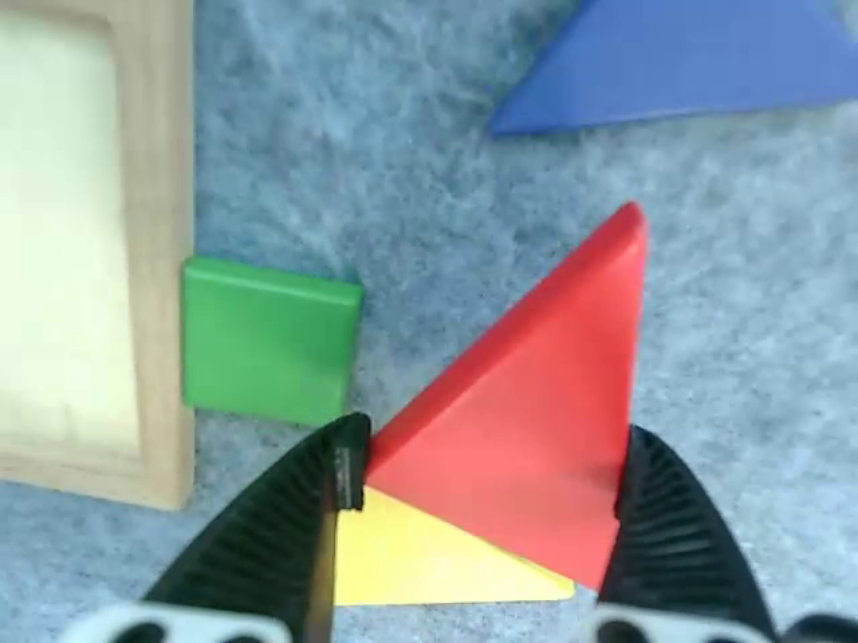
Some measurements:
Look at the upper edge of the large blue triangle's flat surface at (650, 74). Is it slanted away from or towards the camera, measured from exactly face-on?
Towards.
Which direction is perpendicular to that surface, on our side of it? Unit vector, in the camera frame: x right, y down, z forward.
(-0.07, 0.50, -0.86)
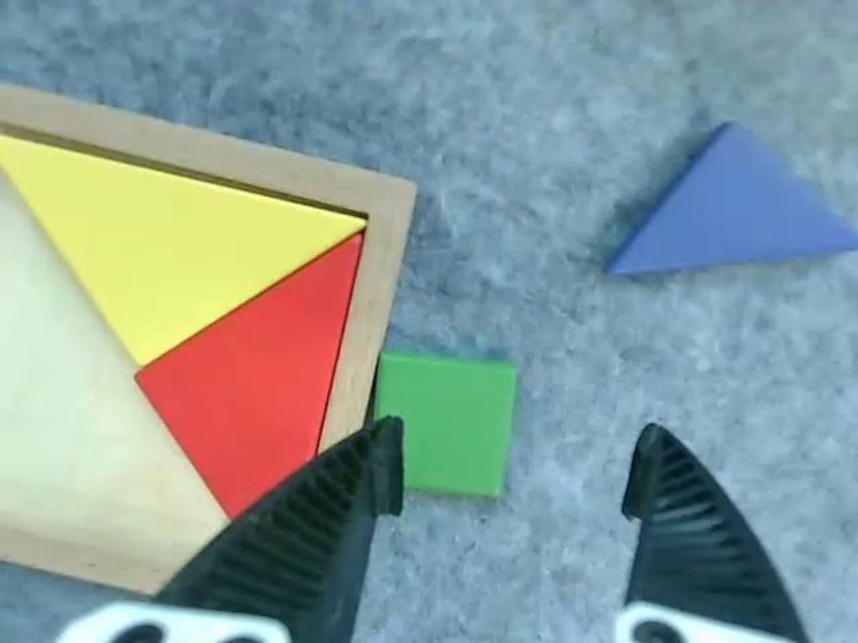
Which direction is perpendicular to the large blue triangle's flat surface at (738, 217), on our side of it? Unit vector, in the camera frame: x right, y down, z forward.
(-0.02, 0.09, -1.00)
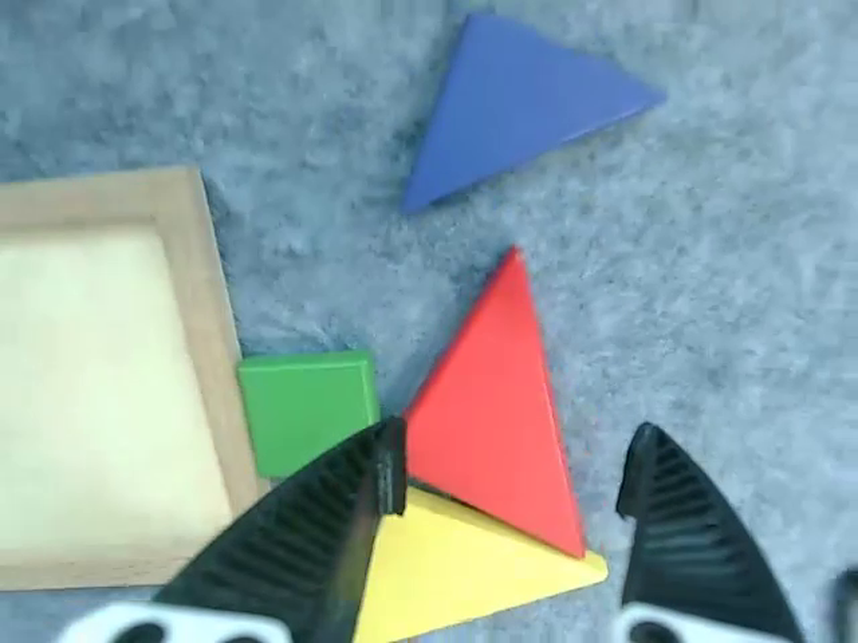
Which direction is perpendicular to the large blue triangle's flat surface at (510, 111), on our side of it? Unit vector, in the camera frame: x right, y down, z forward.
(-0.04, 0.33, -0.94)
